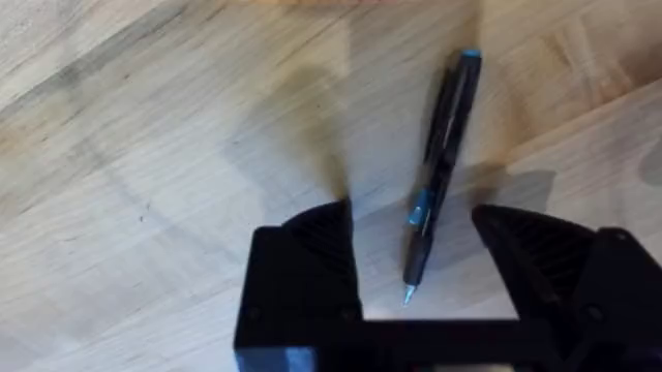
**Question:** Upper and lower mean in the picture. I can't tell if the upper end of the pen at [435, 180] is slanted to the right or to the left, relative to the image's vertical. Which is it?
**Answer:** to the right

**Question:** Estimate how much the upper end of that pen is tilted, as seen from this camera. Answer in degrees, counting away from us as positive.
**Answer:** -25

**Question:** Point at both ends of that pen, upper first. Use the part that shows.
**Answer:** [466, 48] and [406, 304]

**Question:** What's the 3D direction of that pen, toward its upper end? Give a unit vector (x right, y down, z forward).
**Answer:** x=0.09, y=-0.90, z=-0.43

